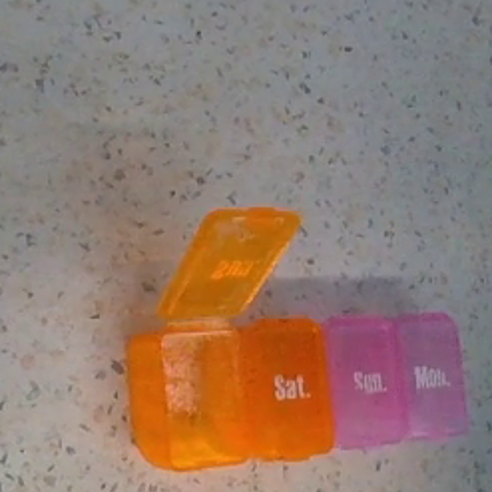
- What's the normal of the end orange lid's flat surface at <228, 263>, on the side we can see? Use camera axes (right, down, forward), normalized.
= x=0.40, y=0.69, z=-0.61
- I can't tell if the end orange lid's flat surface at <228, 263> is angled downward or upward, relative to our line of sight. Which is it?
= Down
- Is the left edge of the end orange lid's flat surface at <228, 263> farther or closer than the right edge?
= Closer
